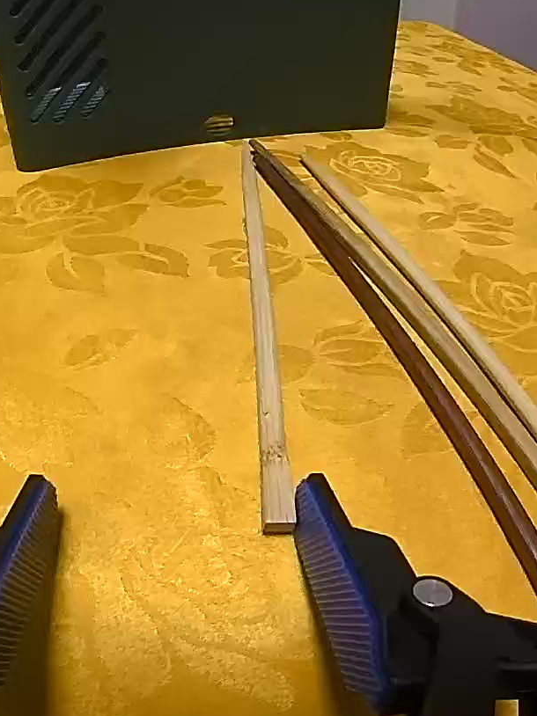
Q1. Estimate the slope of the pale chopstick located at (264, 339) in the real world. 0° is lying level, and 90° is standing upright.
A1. 1°

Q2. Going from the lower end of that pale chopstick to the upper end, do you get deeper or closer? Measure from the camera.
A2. deeper

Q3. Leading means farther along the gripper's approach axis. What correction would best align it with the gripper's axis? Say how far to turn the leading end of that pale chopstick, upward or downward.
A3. turn it down by 31°

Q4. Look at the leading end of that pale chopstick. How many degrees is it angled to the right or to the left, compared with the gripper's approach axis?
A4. right by 5°

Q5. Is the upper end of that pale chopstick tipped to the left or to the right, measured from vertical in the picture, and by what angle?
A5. left by 5°

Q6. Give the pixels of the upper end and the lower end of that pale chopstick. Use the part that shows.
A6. (244, 145) and (276, 533)

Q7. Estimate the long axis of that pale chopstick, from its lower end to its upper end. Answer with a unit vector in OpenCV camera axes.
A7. [-0.06, -0.73, 0.68]

